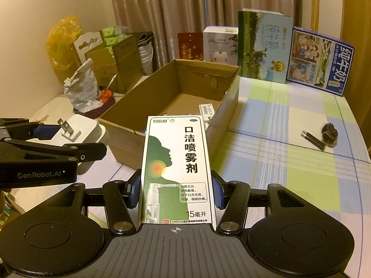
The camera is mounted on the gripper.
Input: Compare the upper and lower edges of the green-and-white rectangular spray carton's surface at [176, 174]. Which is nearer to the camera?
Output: Lower
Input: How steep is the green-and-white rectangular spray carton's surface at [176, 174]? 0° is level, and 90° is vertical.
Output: 8°
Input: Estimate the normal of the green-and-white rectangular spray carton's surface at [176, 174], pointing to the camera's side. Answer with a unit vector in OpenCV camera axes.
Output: x=0.02, y=-0.64, z=-0.77
